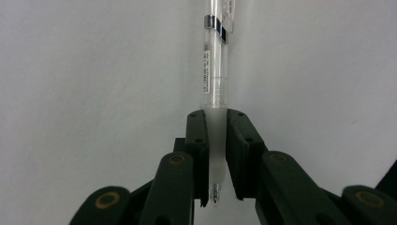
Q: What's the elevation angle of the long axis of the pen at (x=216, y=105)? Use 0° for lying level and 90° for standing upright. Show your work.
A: Ends: lower (x=217, y=206); upper (x=215, y=0)
Axis, upper to lower (right, down, forward): (0.02, 1.00, 0.05)
Up: (-0.01, 0.09, -1.00)
Result: 2 degrees.
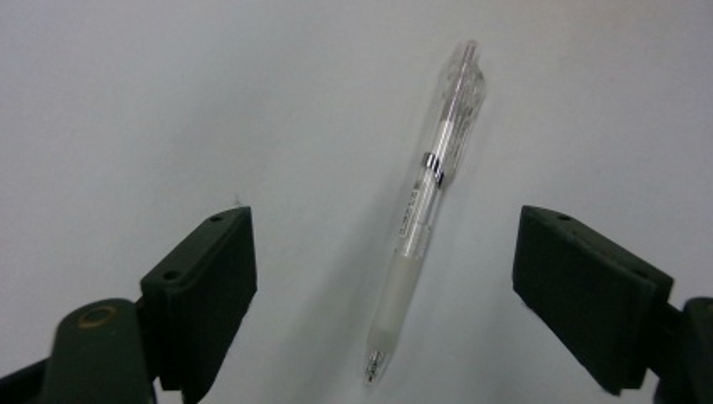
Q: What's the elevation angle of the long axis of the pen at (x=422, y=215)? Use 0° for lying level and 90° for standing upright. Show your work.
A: Ends: lower (x=366, y=384); upper (x=479, y=42)
Axis, upper to lower (right, down, forward): (-0.34, 0.93, -0.17)
Up: (-0.09, -0.13, -0.99)
Result: 4 degrees.
